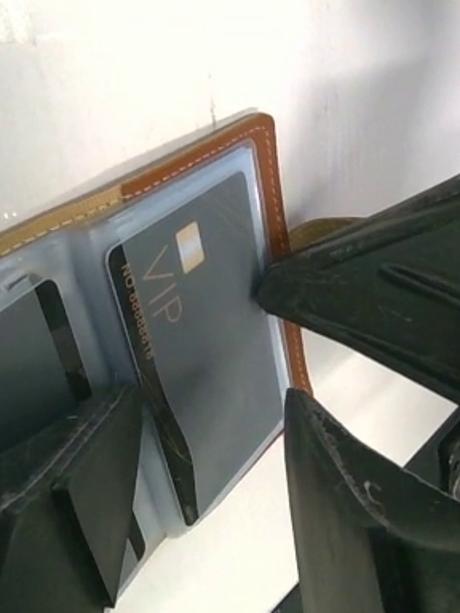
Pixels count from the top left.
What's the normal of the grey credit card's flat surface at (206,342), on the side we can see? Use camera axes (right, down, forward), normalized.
[0.77, 0.17, -0.61]
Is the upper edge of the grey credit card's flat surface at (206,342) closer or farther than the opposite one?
closer
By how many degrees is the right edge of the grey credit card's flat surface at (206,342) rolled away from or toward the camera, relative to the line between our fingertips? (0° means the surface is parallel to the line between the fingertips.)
away by 51°
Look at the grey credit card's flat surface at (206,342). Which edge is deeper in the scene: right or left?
right
